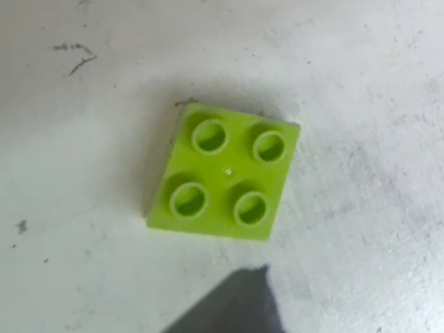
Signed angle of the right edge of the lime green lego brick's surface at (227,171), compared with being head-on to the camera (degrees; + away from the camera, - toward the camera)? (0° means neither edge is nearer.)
6
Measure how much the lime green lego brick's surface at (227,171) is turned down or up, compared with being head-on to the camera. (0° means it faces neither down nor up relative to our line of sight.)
5° down.
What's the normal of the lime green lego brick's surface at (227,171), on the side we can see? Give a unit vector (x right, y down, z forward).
(0.10, 0.07, -0.99)
